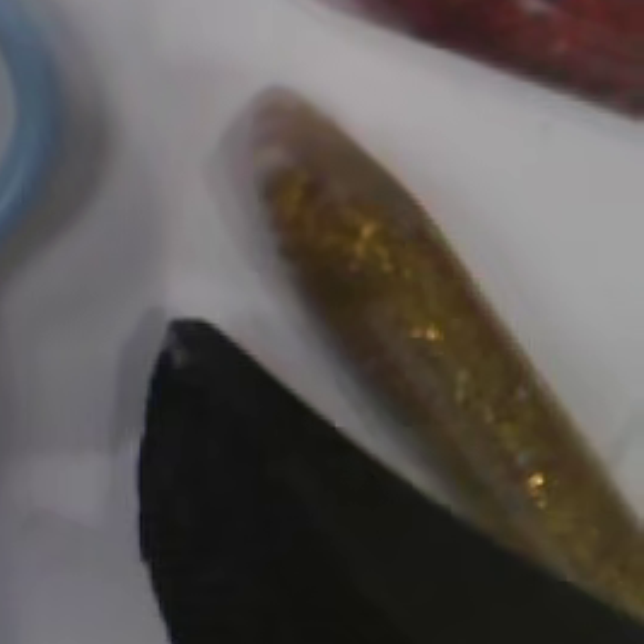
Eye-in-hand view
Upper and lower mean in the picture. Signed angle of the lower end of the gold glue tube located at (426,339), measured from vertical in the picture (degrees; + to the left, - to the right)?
-36
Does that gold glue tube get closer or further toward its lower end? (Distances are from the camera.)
further
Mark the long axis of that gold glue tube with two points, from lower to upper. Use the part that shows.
(630,624) and (252,100)
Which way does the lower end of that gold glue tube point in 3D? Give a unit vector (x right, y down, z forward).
(0.50, 0.72, 0.48)
